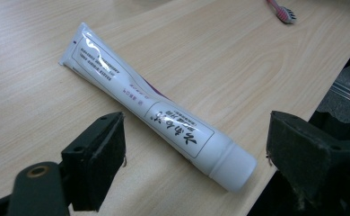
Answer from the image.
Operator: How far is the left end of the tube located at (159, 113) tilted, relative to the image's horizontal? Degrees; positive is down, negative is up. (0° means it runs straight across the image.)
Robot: -38
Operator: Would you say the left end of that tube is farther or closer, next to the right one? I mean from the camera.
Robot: farther
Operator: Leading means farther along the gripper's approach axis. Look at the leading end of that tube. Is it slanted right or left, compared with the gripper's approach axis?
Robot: left
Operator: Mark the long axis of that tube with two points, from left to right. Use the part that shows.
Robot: (66, 40) and (246, 180)
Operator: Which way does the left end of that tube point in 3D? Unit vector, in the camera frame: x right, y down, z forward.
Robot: (-0.75, -0.55, 0.38)
